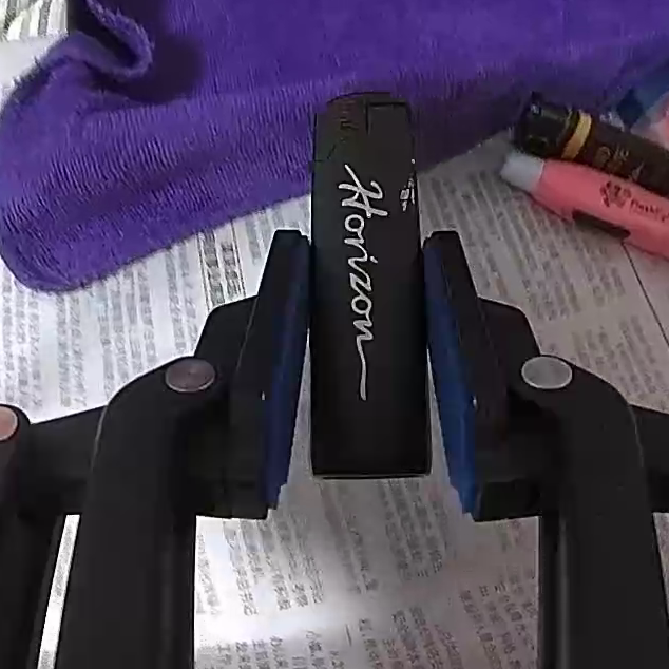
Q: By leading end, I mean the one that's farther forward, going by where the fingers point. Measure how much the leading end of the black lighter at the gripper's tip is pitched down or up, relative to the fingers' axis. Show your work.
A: Ends: upper (x=359, y=94); lower (x=374, y=476)
Axis, lower to upper (right, down, forward): (-0.02, -0.99, 0.14)
Fingers: (0.03, -0.60, 0.80)
Result: 45 degrees up
